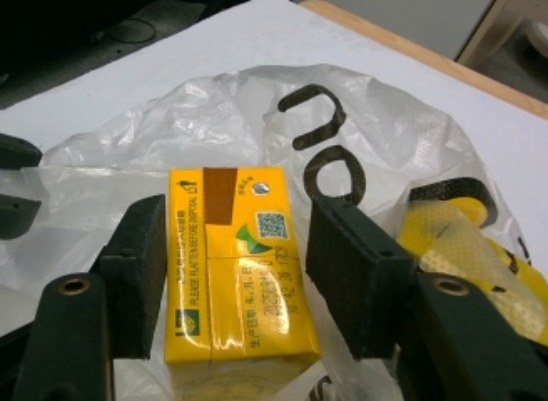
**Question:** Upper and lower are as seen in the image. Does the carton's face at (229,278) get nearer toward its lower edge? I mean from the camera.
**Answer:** yes

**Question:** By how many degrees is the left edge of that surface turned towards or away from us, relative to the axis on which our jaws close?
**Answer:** away from us by 1 degree

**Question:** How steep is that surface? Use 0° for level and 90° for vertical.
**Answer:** 3 degrees

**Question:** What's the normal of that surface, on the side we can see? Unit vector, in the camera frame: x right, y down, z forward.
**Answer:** [0.14, -0.57, -0.81]

